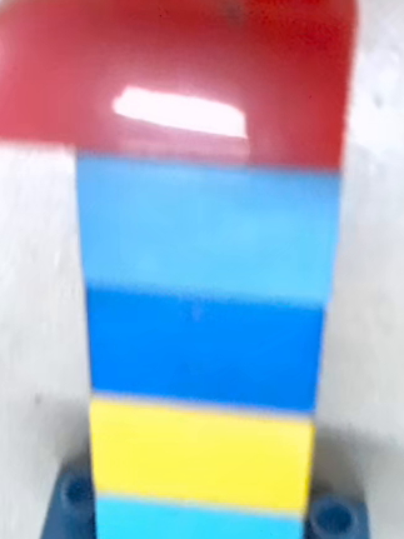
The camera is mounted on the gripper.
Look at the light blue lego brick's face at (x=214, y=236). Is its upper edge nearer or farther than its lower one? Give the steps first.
Normal (right, down, forward): x=-0.10, y=0.66, z=-0.75
Result: Nearer.

